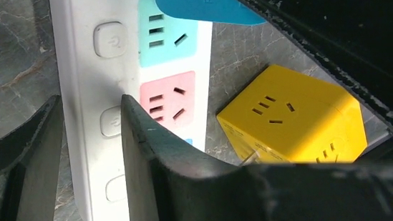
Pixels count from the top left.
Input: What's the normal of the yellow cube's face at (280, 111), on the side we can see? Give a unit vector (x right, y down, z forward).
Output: [-0.35, -0.60, -0.72]
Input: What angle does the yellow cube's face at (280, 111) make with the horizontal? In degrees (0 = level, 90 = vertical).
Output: 90 degrees.
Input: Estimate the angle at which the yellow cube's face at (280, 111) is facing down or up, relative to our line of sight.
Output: 38 degrees up.
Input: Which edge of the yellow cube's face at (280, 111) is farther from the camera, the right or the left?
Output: Left.
